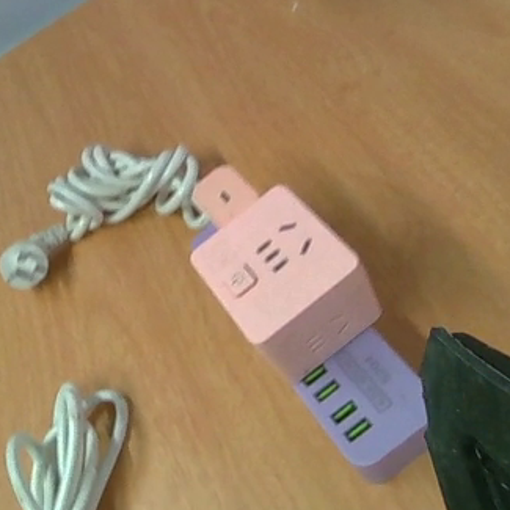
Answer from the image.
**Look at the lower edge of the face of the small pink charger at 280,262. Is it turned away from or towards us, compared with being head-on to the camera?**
towards

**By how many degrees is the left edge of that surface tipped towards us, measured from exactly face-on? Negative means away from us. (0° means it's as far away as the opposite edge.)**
-16

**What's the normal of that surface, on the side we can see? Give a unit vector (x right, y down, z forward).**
x=-0.29, y=-0.44, z=-0.85

